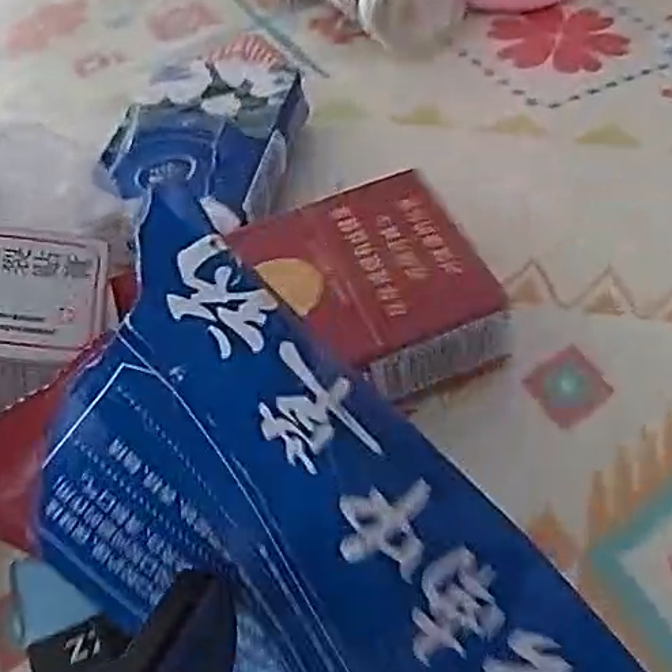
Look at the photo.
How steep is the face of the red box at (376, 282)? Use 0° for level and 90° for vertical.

1°.

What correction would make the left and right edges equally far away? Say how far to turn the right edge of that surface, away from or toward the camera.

Turn it away from the camera by 8°.

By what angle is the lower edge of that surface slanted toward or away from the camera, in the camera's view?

Toward by 42°.

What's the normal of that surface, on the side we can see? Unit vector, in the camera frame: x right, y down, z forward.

x=-0.14, y=-0.62, z=-0.77

